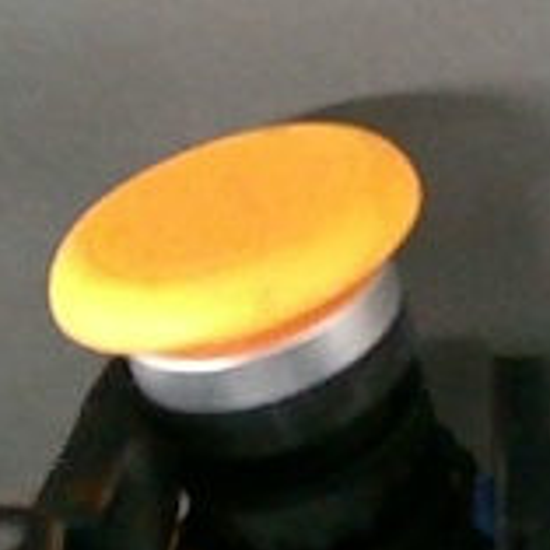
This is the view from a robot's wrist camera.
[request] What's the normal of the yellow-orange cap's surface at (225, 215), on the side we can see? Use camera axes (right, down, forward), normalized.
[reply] (-0.18, -0.81, -0.55)
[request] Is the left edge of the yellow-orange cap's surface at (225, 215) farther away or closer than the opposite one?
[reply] farther away
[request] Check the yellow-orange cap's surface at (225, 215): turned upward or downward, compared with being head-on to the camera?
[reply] upward
